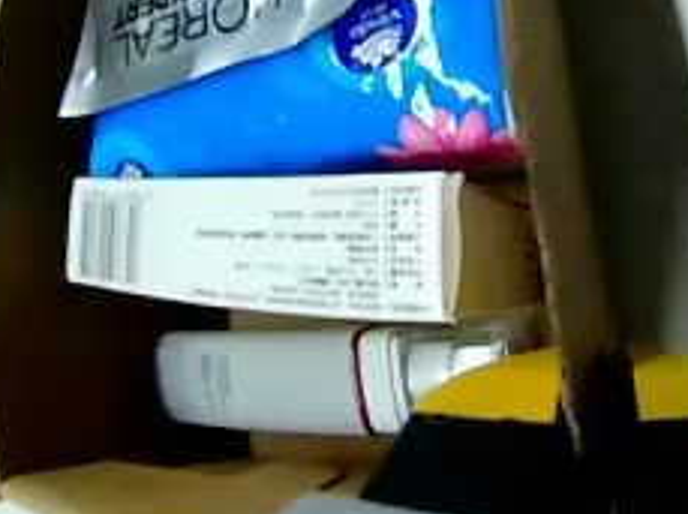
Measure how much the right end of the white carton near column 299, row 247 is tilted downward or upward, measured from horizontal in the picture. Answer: 0°.
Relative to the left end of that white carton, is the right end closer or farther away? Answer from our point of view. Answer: Closer.
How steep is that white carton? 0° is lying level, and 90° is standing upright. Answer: 1°.
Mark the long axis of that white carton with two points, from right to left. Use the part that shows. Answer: column 536, row 240 and column 67, row 236
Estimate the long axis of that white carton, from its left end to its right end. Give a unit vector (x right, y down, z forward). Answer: [0.87, -0.02, -0.49]
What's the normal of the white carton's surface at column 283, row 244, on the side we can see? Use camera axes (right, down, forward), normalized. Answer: [-0.50, -0.05, -0.86]
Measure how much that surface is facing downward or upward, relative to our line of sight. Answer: 5° upward.
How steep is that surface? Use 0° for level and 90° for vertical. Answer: 0°.
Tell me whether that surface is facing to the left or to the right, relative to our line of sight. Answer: To the left.
